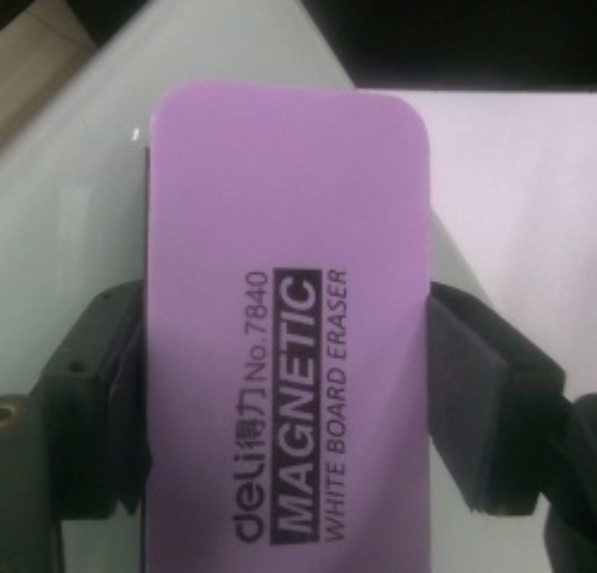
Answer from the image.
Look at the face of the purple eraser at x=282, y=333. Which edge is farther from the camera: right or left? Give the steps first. Normal (right, down, forward): (0.25, -0.06, -0.97)
Result: Right.
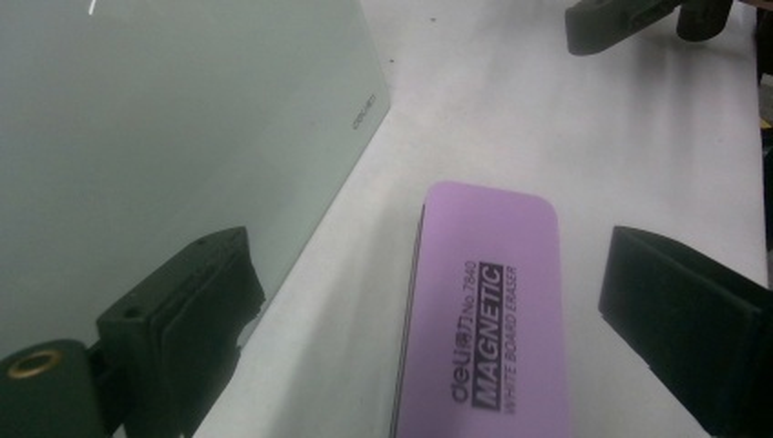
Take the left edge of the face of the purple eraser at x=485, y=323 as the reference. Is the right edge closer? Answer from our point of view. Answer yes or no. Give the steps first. Normal (right, down, forward): (0.09, -0.47, -0.88)
Result: No.
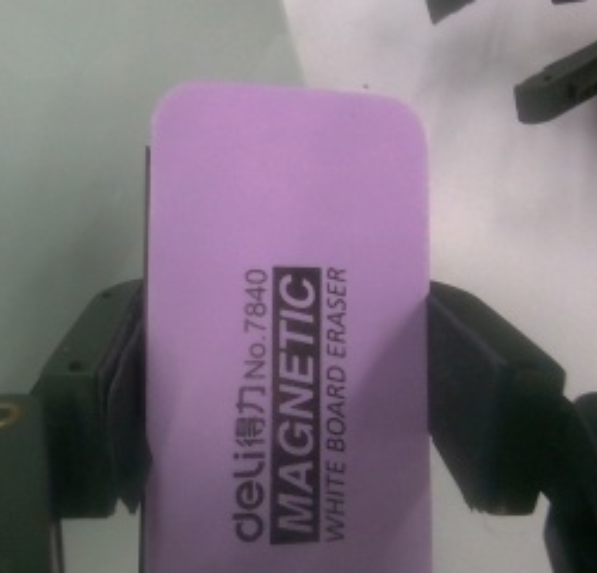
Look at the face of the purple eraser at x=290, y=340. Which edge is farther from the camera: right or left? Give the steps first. Normal (right, down, forward): (0.26, -0.18, -0.95)
Result: Right.
